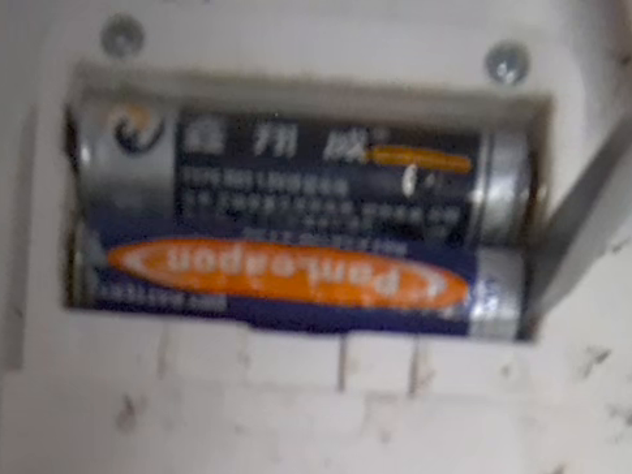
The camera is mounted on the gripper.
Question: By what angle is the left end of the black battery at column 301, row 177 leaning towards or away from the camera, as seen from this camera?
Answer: 3 deg away

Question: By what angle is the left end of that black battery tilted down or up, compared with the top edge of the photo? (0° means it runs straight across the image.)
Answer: 6 deg up

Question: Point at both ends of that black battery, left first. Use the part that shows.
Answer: column 71, row 154 and column 532, row 200

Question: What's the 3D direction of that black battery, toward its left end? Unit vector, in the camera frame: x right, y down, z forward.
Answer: (-0.99, -0.10, 0.03)

